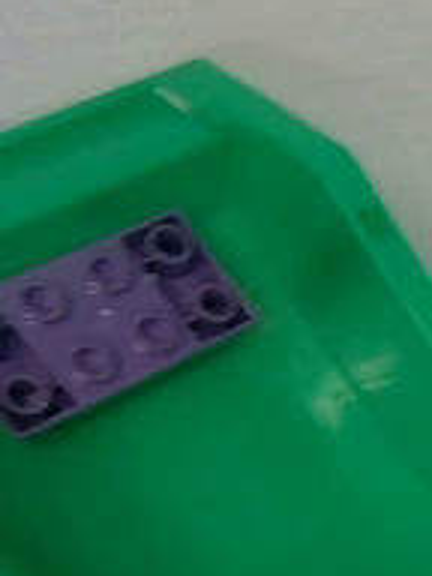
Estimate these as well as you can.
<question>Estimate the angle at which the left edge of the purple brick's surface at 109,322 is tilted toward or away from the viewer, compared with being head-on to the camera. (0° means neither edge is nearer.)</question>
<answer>5 degrees toward</answer>
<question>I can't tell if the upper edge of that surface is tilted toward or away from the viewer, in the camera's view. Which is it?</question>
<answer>away</answer>
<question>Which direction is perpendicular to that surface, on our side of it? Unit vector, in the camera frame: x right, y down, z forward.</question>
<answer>(0.15, -0.20, -0.97)</answer>
